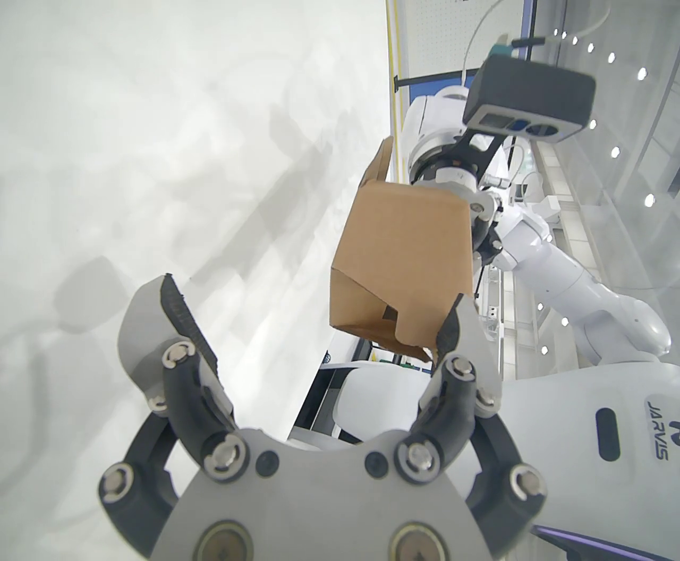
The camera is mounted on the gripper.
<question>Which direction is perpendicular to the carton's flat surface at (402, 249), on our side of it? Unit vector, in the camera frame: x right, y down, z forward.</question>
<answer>(-0.04, -0.52, -0.86)</answer>
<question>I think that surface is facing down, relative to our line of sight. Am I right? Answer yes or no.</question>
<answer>no</answer>
